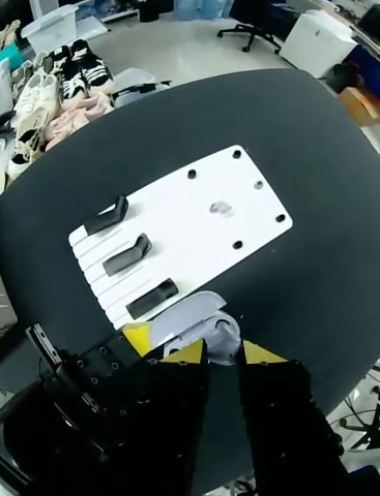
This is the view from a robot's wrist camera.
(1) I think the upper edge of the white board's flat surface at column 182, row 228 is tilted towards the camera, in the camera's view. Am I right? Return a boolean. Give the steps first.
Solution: Normal (right, down, forward): (0.06, -0.15, -0.99)
Result: false
